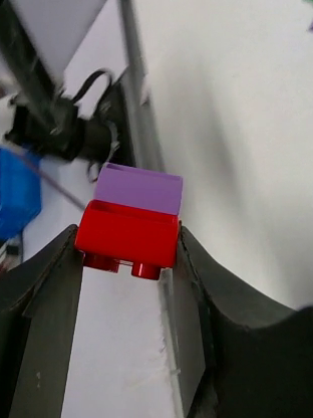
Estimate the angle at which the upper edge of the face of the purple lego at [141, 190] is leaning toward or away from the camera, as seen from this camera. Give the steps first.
Normal (right, down, forward): x=0.10, y=-0.45, z=-0.89
Result: Away from the camera by 30 degrees
